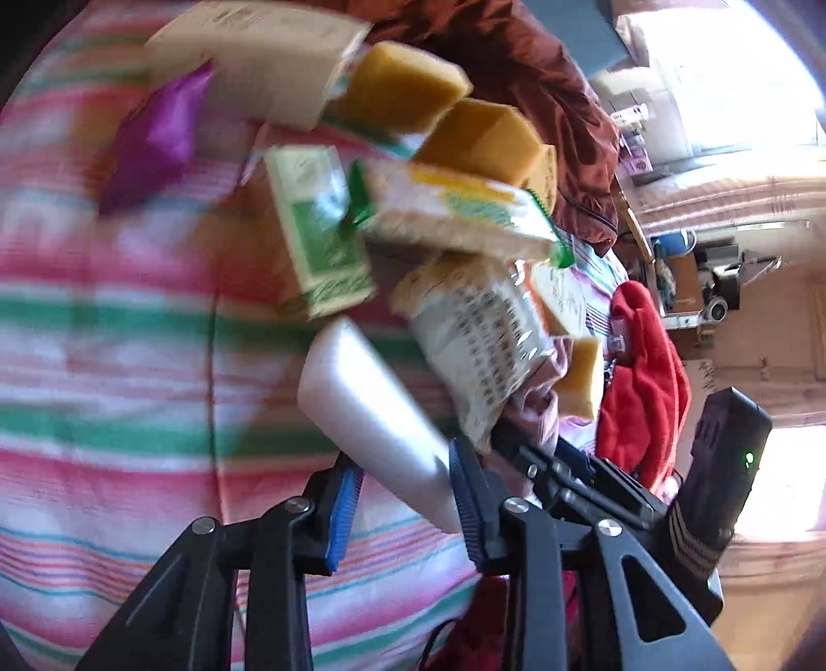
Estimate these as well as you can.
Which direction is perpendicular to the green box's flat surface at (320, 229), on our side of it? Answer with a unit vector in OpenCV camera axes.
x=0.59, y=-0.09, z=-0.80
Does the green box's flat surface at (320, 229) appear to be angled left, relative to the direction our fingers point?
No
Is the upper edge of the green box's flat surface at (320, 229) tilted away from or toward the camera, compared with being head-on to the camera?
Away from the camera
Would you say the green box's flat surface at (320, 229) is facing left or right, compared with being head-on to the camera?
Right
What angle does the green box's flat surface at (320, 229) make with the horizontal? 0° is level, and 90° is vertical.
3 deg
